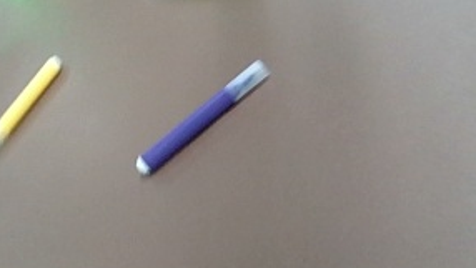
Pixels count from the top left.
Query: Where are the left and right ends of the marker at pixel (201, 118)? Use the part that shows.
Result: (138, 171) and (264, 65)
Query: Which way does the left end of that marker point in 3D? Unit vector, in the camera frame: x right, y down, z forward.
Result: (-0.76, 0.64, -0.09)
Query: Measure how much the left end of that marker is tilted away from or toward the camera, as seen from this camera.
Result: 4° toward the camera.
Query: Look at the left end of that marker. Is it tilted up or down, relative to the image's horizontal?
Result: Down.
